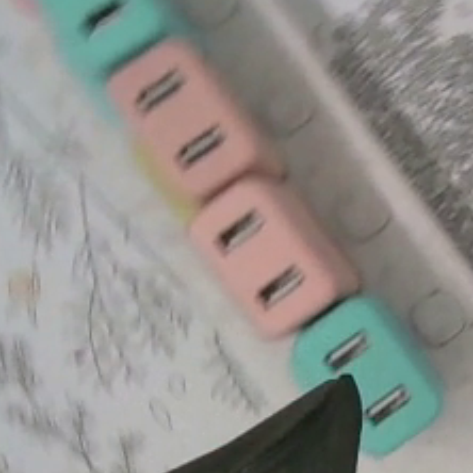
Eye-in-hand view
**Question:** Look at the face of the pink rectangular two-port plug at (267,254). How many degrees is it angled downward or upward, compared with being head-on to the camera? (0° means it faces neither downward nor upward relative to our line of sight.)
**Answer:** 1° up

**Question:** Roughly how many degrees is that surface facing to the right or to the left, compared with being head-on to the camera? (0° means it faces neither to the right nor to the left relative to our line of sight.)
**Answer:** 14° left

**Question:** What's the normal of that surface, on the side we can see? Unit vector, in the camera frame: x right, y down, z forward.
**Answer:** x=-0.27, y=-0.04, z=-0.96

